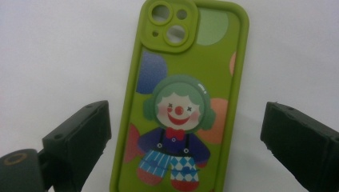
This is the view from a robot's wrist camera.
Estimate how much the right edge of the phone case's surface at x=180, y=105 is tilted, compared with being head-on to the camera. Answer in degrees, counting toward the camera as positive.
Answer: 1
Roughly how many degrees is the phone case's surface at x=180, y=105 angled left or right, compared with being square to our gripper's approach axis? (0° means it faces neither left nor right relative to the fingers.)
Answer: 5° left.
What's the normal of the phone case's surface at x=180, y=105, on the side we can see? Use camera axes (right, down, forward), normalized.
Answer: [-0.08, -0.02, -1.00]
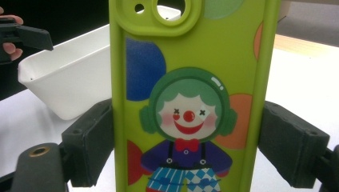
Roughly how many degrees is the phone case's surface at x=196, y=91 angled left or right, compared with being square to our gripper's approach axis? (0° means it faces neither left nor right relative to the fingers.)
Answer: 1° left.
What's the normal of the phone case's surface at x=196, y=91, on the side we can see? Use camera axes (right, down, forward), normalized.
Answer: [-0.02, 0.24, -0.97]
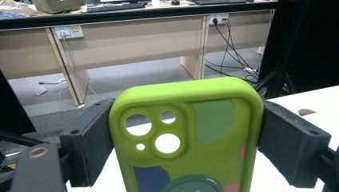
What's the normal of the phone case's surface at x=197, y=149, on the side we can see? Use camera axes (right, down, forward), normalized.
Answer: [0.05, 0.37, -0.93]
